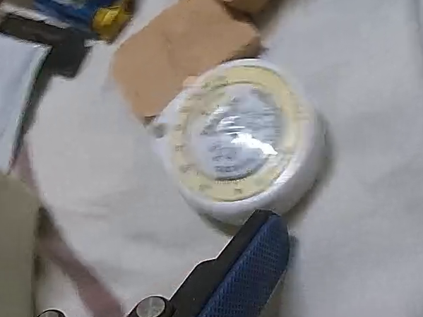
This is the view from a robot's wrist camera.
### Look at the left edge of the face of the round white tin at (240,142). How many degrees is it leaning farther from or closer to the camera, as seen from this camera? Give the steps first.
Normal (right, down, forward): (-0.42, -0.36, -0.84)
Result: 23 degrees farther

